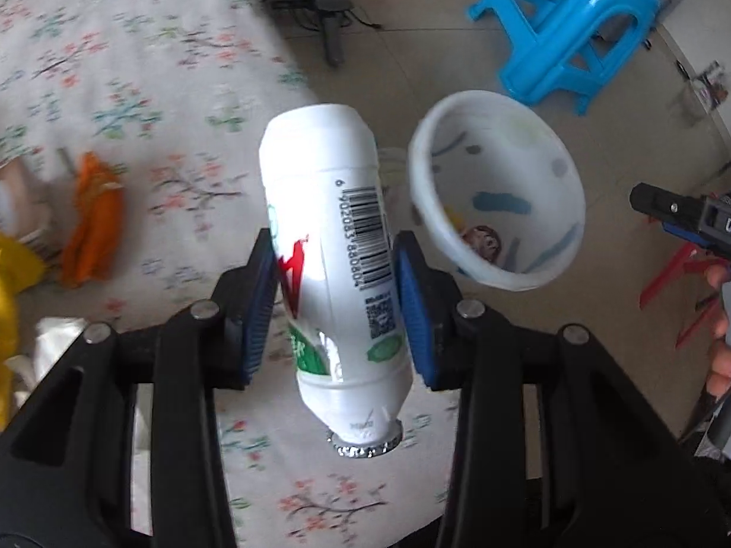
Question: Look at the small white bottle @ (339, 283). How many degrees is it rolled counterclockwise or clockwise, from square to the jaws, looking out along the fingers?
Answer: 11 degrees counterclockwise

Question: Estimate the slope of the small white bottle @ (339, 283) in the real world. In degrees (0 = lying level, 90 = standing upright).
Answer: 13 degrees

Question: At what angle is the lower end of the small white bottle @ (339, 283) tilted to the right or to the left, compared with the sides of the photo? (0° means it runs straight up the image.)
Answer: 10 degrees to the right

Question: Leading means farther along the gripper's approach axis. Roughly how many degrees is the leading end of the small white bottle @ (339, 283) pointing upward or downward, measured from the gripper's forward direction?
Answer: 61 degrees upward

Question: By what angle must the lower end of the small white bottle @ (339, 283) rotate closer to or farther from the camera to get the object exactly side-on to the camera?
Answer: Turn it 9 degrees closer to the camera

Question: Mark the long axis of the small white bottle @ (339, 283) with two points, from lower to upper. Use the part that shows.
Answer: (370, 456) and (311, 106)

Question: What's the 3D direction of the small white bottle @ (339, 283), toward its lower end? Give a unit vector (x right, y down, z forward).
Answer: (0.17, 0.98, 0.11)

